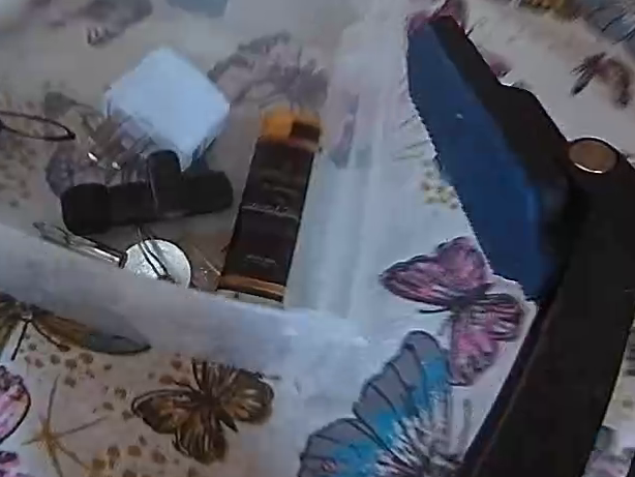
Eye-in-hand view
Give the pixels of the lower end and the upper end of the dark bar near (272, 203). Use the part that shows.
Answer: (250, 298) and (292, 108)
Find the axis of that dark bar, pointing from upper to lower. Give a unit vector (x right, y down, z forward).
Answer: (-0.13, 0.90, -0.41)
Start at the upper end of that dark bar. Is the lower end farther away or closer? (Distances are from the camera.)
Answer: closer
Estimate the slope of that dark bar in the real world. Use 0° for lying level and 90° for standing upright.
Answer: 1 deg
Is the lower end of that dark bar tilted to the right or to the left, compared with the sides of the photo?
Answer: left
